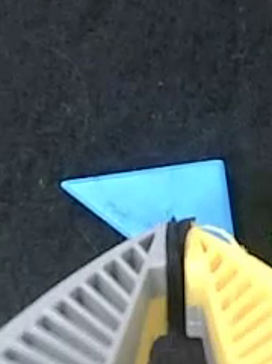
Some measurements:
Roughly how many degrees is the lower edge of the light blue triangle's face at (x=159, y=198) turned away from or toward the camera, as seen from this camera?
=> 0°
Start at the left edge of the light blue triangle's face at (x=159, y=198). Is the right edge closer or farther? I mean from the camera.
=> Closer
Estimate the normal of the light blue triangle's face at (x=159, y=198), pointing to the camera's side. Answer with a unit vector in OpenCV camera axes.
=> (-0.21, -0.03, -0.98)
